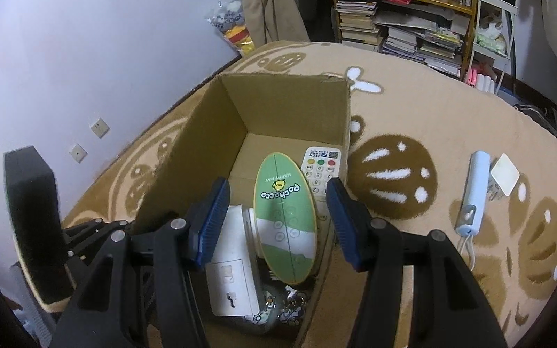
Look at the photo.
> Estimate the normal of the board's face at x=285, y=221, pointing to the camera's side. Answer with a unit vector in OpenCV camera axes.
(-0.24, -0.63, -0.74)
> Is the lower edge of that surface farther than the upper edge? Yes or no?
no
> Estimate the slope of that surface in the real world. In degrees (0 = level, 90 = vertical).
10 deg
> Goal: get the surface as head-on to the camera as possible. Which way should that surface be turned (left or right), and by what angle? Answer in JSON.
{"turn": "right", "degrees": 14}
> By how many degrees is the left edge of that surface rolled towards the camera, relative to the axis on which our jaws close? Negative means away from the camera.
-14
